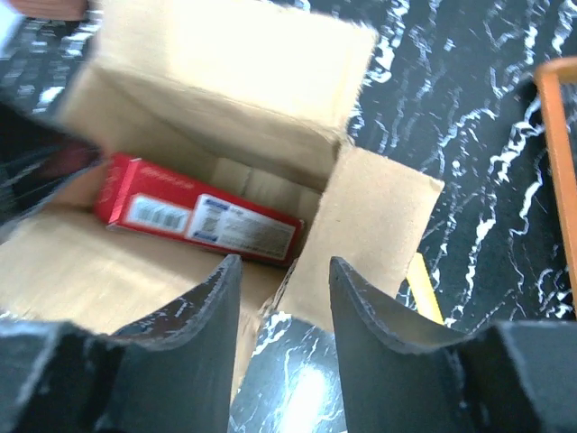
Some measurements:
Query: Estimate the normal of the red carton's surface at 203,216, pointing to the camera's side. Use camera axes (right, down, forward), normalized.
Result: [0.73, 0.19, -0.66]
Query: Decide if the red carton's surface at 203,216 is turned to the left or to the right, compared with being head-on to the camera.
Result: to the right
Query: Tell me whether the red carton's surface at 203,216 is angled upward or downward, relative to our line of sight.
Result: downward
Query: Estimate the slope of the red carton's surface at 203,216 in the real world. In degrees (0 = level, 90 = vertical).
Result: 57 degrees
